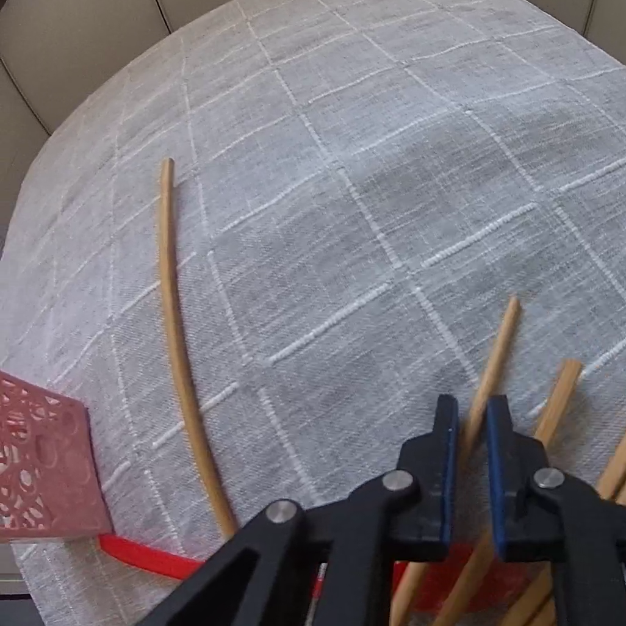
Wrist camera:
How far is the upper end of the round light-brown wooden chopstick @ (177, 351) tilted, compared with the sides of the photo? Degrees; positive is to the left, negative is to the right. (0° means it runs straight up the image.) 9
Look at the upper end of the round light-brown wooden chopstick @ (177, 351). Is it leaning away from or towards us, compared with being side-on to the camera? Away from us.
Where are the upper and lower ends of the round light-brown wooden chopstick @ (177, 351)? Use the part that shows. (170, 158) and (233, 535)
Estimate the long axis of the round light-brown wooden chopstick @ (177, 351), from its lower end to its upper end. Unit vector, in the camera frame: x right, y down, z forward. [-0.30, -0.85, 0.44]
